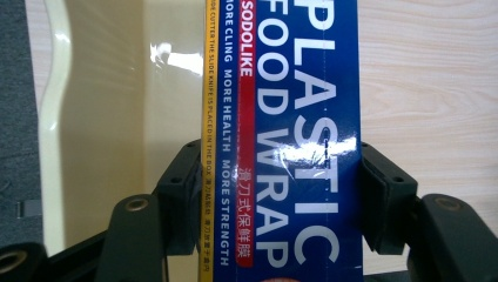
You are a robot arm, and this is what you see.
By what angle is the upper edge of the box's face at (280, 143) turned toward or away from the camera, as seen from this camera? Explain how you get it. Normal (right, down, forward): [0.06, -0.10, -0.99]
Result: 5° away.
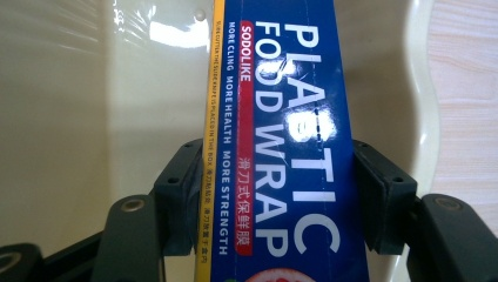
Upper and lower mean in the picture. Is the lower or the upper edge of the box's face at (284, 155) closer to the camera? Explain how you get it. Normal (right, down, forward): [0.07, -0.25, -0.97]
Result: Lower.
